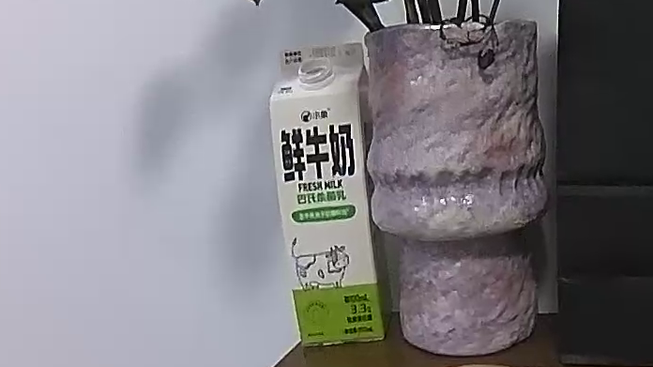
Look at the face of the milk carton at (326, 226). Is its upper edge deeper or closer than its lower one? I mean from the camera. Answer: Closer
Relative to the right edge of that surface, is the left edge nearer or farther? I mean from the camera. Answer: Farther
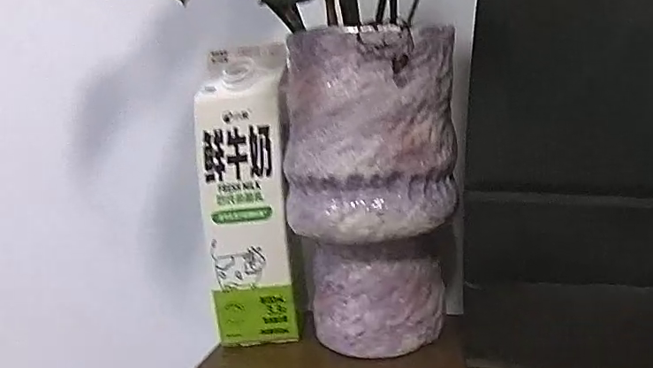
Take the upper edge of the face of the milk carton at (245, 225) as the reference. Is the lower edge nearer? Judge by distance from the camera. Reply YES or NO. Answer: NO
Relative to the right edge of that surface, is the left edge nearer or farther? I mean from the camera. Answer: Farther
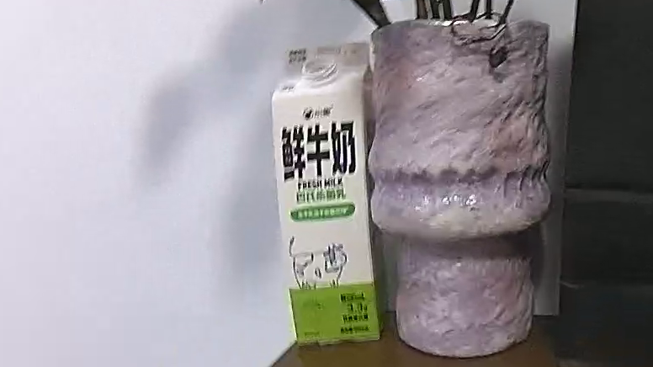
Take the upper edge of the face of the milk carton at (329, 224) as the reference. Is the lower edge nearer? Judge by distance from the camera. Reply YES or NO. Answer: NO
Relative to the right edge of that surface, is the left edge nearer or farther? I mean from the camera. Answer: Farther
